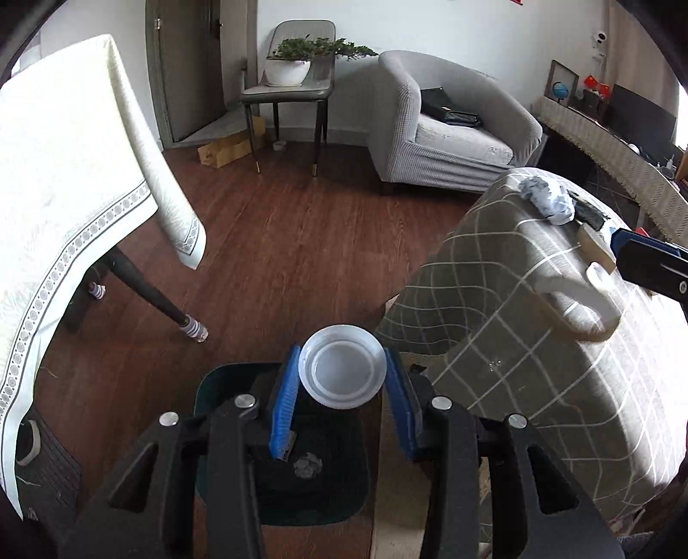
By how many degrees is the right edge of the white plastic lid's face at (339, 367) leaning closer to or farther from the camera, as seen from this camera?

1° closer to the camera

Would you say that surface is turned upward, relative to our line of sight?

yep

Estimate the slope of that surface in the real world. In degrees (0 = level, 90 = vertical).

10°

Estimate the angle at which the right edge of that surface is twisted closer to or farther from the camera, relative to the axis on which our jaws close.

2° closer to the camera

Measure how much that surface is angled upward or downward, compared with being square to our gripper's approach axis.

45° upward

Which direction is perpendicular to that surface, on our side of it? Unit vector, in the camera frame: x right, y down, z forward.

(-0.01, -0.51, -0.86)

